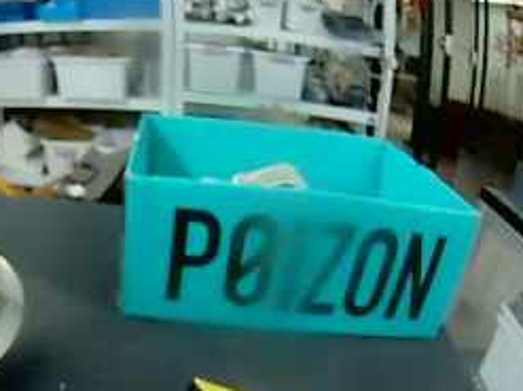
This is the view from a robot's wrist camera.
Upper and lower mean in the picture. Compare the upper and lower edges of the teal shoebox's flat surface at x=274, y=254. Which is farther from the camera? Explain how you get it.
Normal (right, down, forward): [0.15, 0.37, -0.92]
Result: the lower edge
